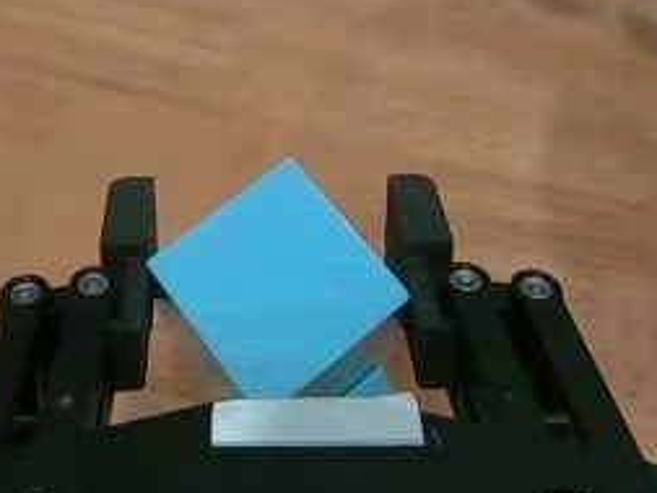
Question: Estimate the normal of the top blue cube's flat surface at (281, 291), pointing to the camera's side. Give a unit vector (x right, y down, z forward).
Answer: (0.02, -0.42, -0.91)

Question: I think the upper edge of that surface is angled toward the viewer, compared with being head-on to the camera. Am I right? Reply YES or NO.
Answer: NO

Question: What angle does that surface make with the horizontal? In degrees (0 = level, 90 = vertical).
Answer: 4°.

